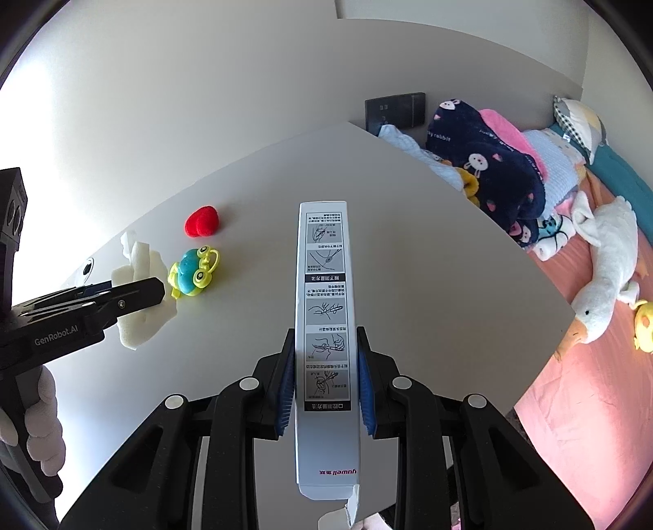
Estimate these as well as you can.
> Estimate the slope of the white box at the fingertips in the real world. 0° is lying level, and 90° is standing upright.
6°.
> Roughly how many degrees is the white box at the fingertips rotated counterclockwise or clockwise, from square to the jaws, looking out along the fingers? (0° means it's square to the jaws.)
Counterclockwise by 2°.
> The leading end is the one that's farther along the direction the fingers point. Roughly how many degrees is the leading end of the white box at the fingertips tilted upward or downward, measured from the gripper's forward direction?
Upward by 49°.
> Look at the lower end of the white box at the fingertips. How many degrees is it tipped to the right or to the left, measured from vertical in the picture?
To the right by 1°.
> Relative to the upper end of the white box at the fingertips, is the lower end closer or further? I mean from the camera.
Closer.
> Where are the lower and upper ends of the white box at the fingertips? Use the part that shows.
(329,503) and (322,201)
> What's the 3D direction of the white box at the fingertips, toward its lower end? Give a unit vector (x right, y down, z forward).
[0.02, 0.88, -0.47]
